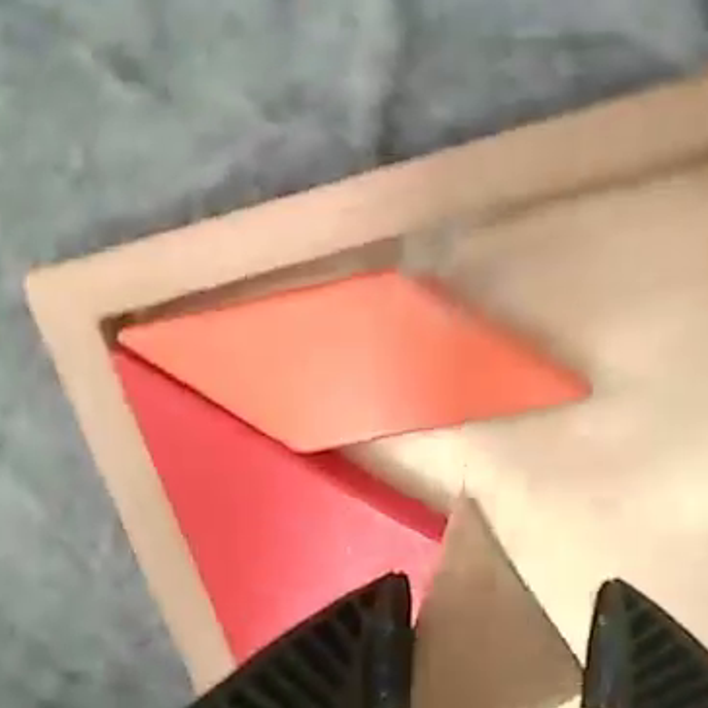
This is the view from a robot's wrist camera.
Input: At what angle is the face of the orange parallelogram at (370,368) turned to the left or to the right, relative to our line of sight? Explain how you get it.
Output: Normal (right, down, forward): (-0.26, 0.31, -0.91)
Result: To the left by 15 deg
